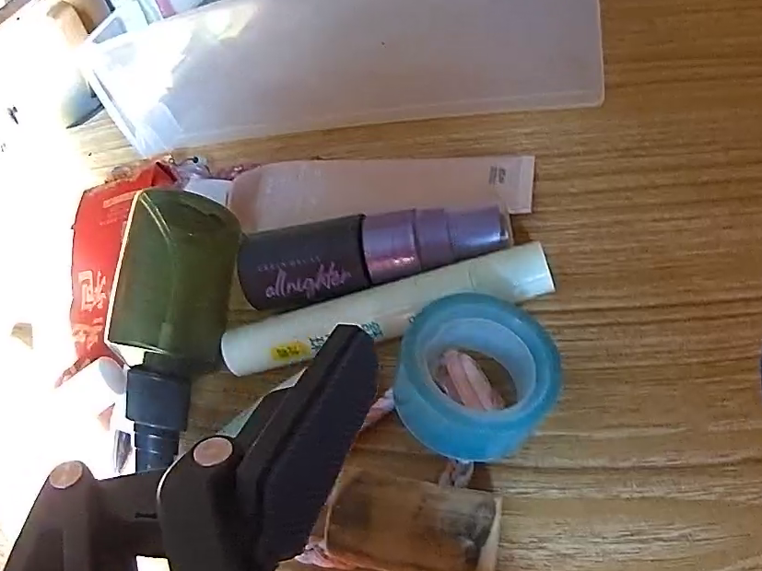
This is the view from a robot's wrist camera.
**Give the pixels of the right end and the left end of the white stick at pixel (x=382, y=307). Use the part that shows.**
(x=545, y=253) and (x=221, y=356)

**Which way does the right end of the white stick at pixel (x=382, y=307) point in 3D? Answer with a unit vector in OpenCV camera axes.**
x=0.92, y=-0.30, z=-0.24

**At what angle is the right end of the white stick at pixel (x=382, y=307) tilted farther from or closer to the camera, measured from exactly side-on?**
closer to the camera by 16 deg

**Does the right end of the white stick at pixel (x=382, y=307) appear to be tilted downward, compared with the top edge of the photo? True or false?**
false

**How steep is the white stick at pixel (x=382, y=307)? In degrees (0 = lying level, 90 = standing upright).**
0 deg

